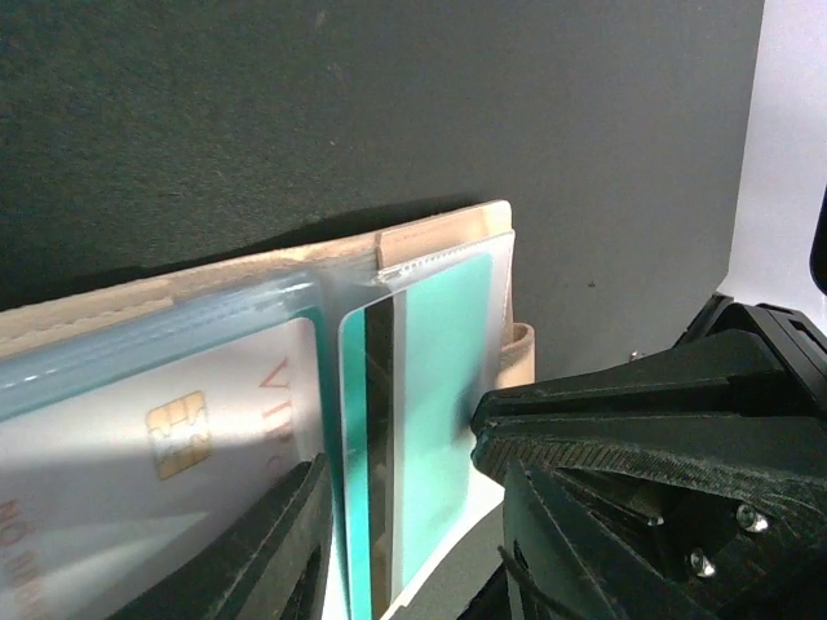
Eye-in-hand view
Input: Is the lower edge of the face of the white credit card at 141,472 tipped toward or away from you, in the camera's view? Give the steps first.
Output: Normal (right, down, forward): x=0.78, y=0.14, z=-0.61
Result: Away from me.
